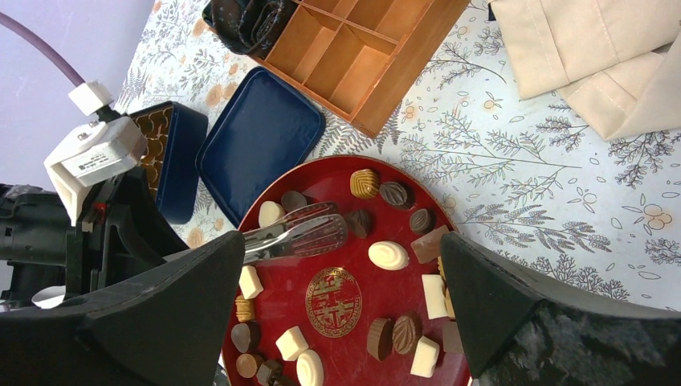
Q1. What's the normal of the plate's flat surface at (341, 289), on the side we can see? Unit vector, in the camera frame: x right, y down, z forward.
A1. x=-0.55, y=-0.22, z=-0.80

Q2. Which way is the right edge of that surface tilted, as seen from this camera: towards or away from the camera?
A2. towards

